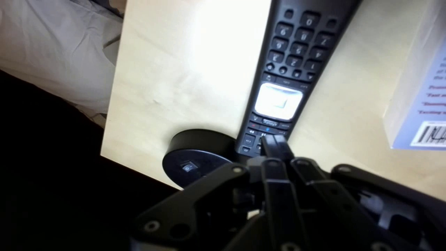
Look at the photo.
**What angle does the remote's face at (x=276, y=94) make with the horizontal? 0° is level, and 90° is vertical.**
2°.

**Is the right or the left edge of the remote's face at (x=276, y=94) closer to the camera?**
The right edge.

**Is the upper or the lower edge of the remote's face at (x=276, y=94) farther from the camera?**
The lower edge.

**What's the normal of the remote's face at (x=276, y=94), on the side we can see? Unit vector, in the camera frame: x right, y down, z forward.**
x=-0.27, y=0.74, z=-0.62

